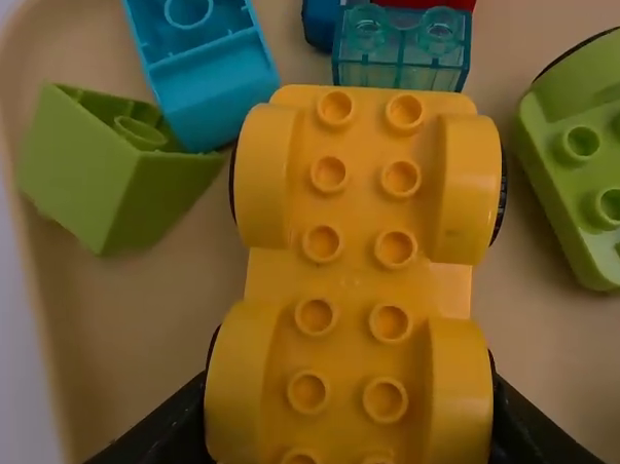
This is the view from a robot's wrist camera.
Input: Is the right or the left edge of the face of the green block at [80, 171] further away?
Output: the left edge
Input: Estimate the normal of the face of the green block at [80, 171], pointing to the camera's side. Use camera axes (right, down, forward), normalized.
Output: (-0.38, 0.15, -0.91)
